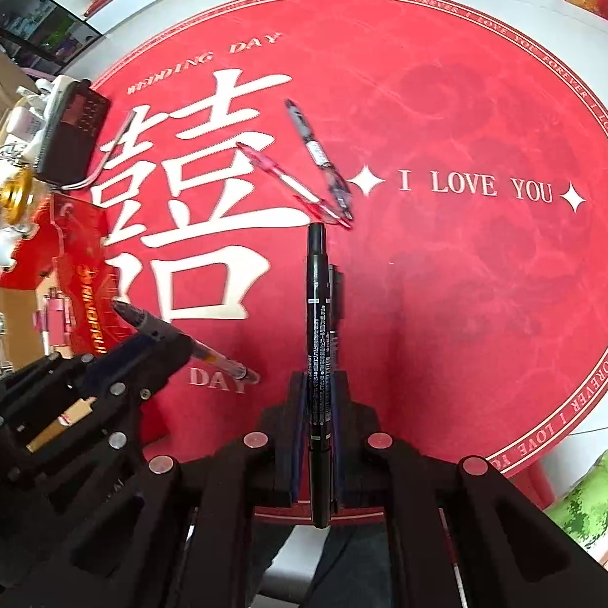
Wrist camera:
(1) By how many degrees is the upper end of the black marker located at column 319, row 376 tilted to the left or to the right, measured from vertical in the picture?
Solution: 1 deg left
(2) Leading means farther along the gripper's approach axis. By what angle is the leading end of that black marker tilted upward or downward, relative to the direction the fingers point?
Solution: 74 deg up
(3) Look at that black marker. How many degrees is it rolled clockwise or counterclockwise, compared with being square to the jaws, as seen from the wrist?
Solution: 1 deg CCW
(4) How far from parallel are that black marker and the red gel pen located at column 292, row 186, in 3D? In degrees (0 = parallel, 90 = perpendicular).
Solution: 45 deg
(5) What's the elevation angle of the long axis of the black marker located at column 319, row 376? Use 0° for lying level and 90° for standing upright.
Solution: 0 deg
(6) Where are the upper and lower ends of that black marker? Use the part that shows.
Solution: column 317, row 222 and column 321, row 528
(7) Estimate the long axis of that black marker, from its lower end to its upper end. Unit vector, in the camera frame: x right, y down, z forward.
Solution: [-0.01, -1.00, 0.01]
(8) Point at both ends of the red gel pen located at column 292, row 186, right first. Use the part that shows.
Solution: column 347, row 233 and column 237, row 141
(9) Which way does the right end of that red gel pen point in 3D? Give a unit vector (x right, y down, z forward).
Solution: [0.69, 0.70, -0.20]
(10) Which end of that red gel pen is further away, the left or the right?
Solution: left
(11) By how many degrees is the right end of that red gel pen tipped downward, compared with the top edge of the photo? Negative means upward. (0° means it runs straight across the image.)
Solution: 40
